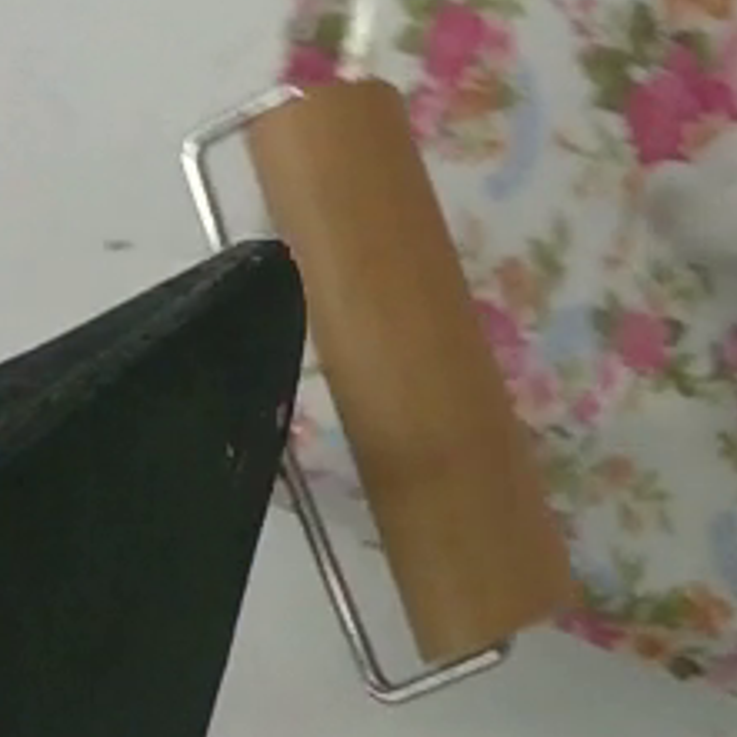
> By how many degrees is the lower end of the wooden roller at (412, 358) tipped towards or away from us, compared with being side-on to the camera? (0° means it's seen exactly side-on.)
towards by 6°
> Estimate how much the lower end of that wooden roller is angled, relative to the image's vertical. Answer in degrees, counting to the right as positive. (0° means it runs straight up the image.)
20
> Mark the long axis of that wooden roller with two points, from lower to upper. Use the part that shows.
(513, 635) and (315, 88)
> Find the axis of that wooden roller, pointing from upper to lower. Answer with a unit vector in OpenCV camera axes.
x=0.34, y=0.93, z=-0.10
